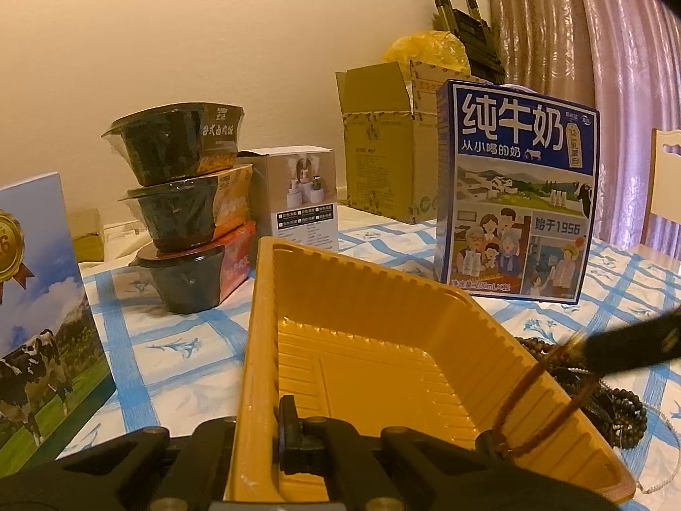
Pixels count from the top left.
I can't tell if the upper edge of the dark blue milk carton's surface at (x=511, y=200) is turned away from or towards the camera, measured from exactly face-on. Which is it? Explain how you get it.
Normal (right, down, forward): (-0.10, 0.29, -0.95)
Result: Towards
